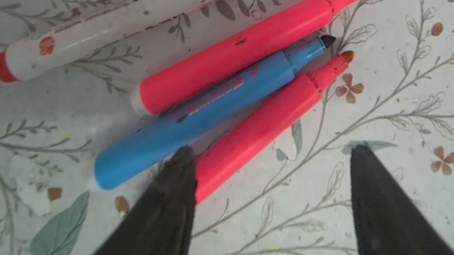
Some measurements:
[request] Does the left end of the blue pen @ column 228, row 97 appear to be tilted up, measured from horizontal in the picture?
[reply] No
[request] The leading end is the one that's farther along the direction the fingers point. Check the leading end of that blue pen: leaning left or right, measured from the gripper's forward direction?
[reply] Right
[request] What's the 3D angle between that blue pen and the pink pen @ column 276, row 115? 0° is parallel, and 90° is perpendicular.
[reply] 7°
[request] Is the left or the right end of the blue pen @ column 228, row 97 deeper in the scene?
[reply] Left
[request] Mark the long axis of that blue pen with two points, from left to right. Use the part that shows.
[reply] column 94, row 178 and column 332, row 34
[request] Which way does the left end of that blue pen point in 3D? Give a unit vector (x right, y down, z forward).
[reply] x=-0.87, y=0.46, z=0.16
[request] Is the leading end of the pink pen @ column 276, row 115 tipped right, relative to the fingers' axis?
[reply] Yes
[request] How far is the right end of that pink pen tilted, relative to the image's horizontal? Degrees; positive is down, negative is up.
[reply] -40
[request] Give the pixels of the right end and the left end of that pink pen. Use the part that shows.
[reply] column 352, row 52 and column 189, row 187
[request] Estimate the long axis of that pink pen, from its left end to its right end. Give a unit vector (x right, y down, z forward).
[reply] x=0.80, y=-0.56, z=-0.19
